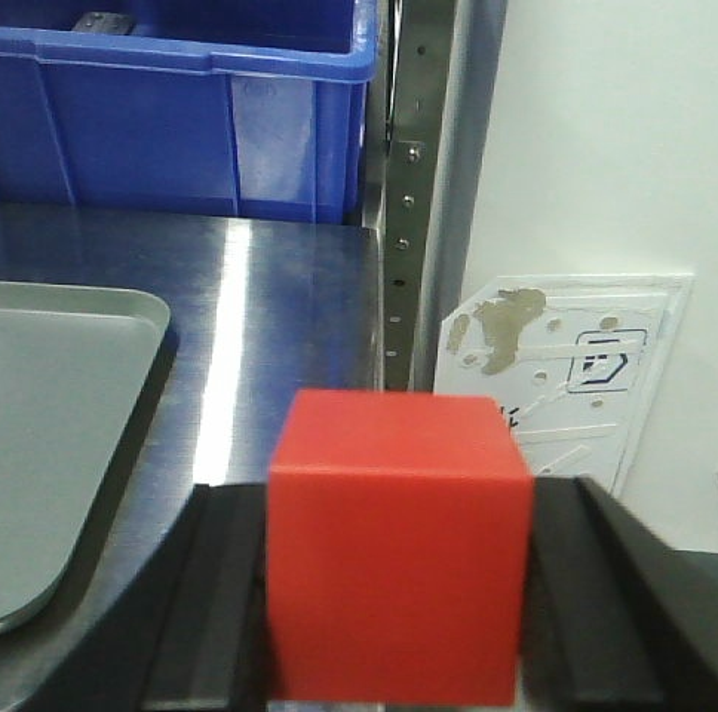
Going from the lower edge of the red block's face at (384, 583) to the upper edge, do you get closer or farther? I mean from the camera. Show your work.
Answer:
Normal (right, down, forward): (0.02, 0.26, -0.96)
Result: closer
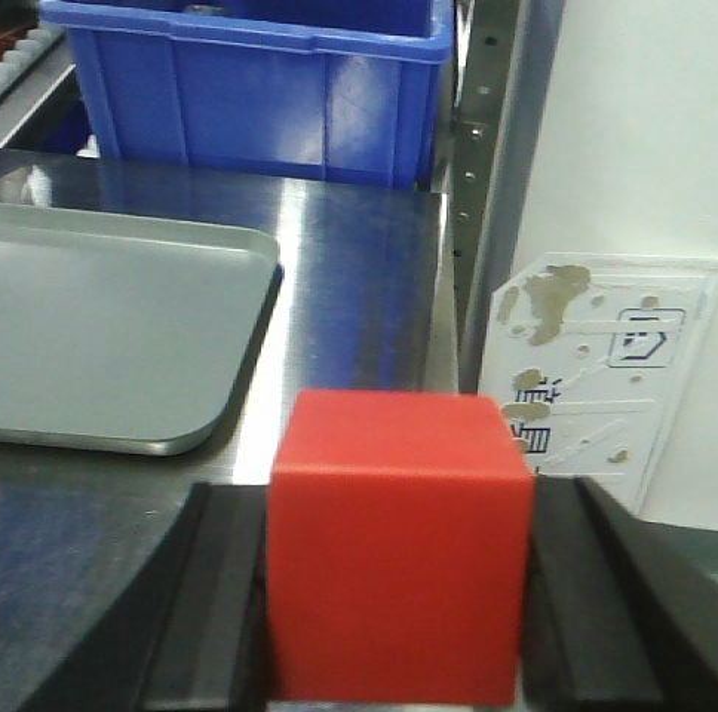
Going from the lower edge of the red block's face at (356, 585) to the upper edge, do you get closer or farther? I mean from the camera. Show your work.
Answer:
Normal (right, down, forward): (0.16, 0.33, -0.93)
Result: closer
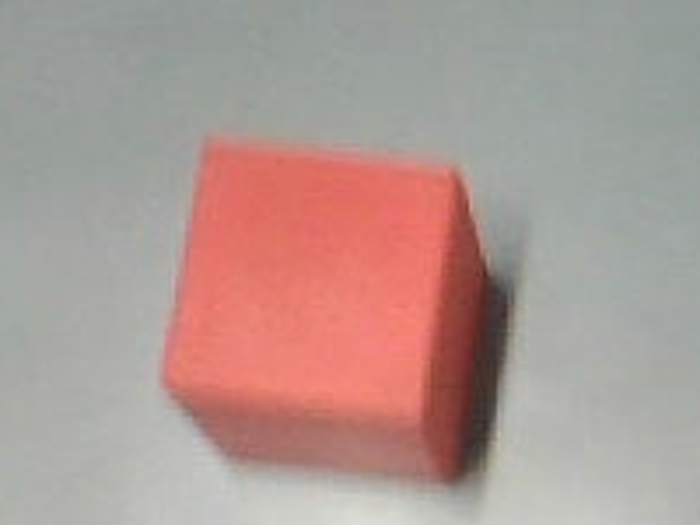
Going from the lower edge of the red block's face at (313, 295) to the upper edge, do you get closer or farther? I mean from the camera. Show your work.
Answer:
Normal (right, down, forward): (-0.20, -0.39, -0.90)
Result: farther
